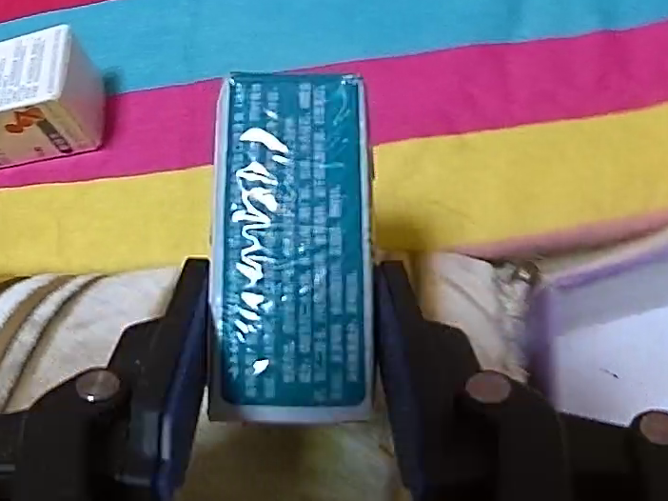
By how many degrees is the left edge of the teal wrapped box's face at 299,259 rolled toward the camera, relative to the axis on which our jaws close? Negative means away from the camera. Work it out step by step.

Normal (right, down, forward): (0.05, -0.14, -0.99)
Line between the fingertips: (1.00, 0.00, 0.07)
Result: -1

